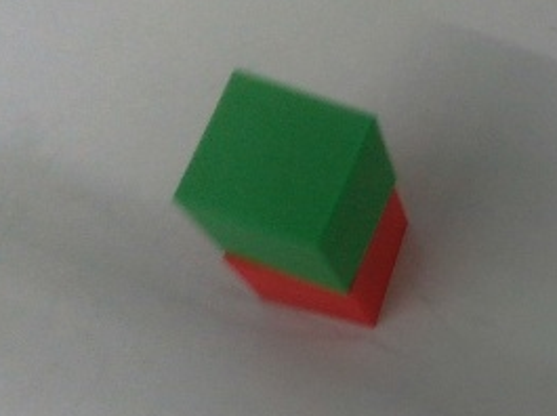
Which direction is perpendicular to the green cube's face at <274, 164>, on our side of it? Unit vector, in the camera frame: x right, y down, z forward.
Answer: (-0.19, -0.41, -0.89)
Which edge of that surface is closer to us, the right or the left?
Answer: The right edge.
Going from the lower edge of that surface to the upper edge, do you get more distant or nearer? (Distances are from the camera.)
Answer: More distant.
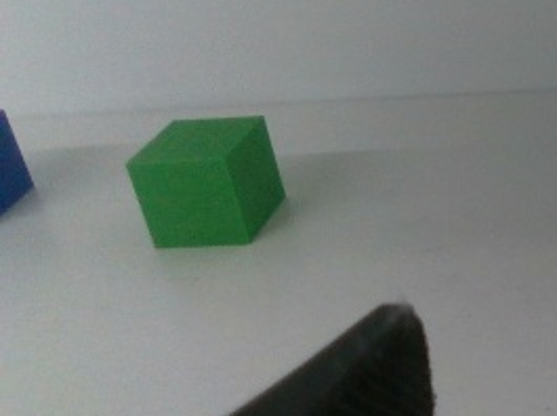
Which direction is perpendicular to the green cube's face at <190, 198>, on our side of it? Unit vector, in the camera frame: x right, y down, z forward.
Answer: (-0.30, 0.55, -0.78)
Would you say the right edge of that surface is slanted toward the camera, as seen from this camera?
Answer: Yes.
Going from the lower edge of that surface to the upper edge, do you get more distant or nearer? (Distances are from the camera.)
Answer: Nearer.
